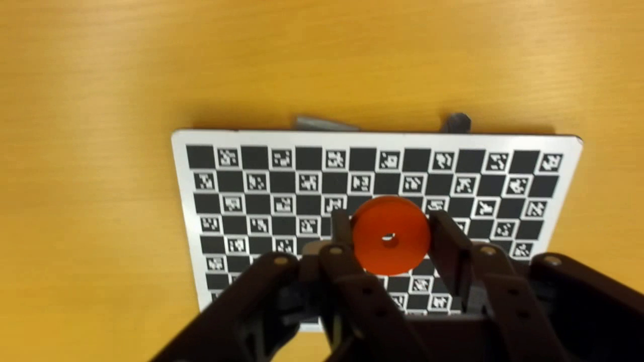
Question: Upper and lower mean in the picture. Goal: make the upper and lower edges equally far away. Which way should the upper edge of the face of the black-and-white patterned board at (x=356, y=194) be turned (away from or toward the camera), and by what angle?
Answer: Turn it 28° away from the camera

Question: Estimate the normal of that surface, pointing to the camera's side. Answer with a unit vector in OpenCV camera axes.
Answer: x=-0.01, y=0.44, z=-0.90

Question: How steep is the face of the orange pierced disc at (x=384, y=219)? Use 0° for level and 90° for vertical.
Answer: 9°

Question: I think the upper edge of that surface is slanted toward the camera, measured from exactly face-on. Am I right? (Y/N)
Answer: Y

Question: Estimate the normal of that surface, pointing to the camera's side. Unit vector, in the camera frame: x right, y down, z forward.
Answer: x=0.00, y=0.22, z=-0.98

